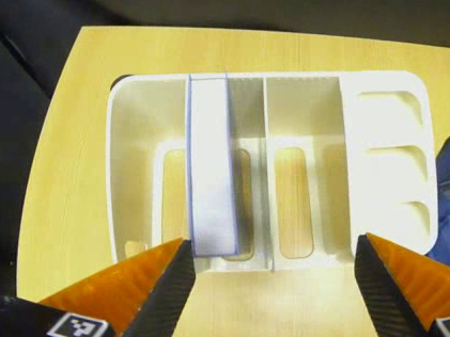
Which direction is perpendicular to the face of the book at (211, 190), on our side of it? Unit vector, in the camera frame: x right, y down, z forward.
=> [-0.14, -0.20, -0.97]
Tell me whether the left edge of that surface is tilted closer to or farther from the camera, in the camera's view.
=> farther
